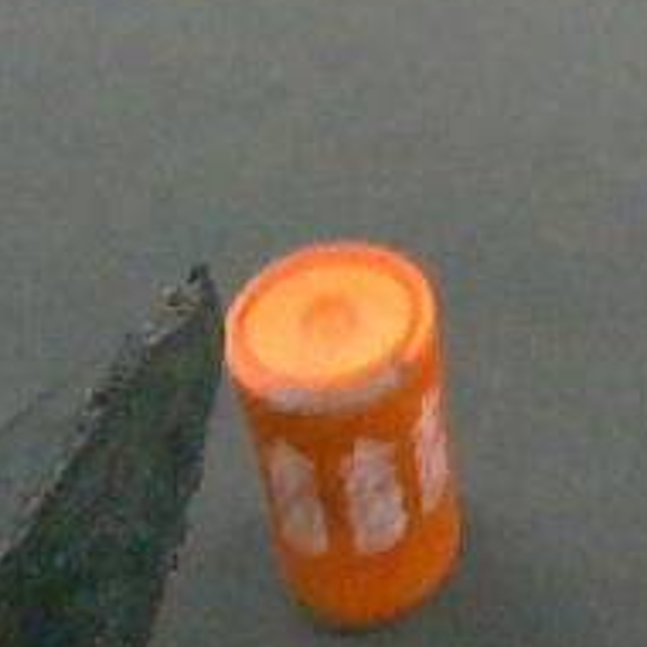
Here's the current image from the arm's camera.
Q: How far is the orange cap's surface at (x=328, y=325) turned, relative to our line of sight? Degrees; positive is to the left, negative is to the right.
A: 9
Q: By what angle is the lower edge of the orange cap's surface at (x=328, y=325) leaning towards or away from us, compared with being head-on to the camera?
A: Towards by 44°
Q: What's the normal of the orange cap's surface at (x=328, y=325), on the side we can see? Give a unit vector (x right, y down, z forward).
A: (-0.12, -0.69, -0.71)
